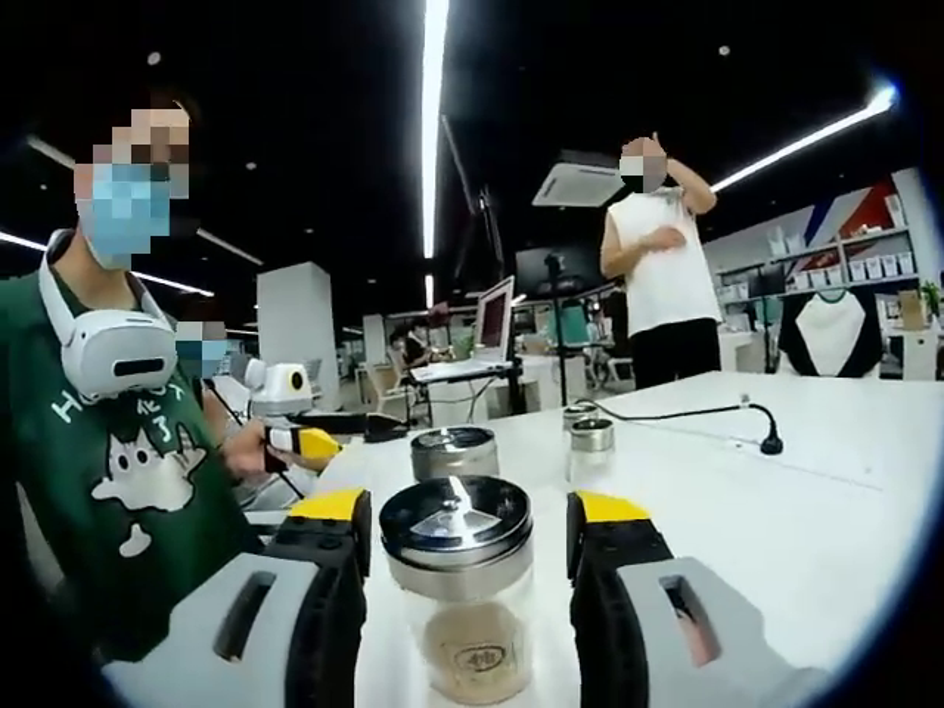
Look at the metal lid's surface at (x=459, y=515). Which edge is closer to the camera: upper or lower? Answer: lower
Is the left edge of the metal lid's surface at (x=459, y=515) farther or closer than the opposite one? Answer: farther
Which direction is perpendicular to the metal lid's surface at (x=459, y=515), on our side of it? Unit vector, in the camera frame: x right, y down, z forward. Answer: x=-0.09, y=-0.99, z=-0.11
